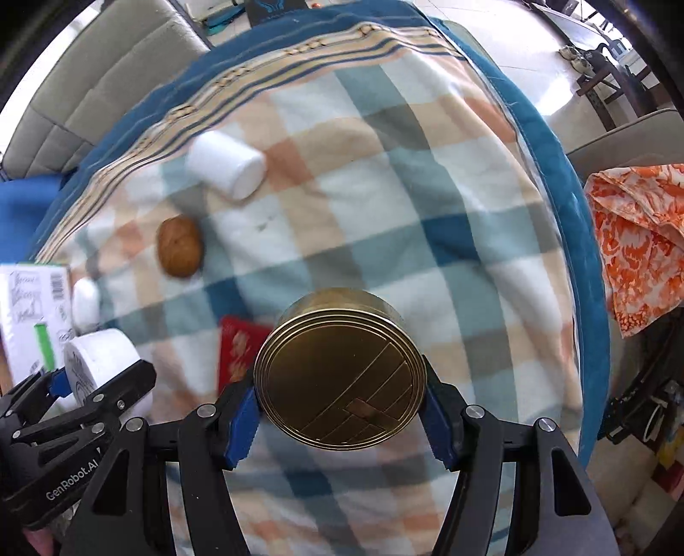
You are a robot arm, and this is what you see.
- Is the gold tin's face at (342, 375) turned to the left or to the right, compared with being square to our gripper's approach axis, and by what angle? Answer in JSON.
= {"direction": "left", "degrees": 2}
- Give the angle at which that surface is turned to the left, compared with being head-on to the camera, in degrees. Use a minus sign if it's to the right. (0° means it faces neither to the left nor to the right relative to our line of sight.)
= 1
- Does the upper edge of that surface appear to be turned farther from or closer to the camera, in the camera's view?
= Closer
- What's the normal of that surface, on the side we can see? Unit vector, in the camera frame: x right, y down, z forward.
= [-0.02, 0.09, -1.00]
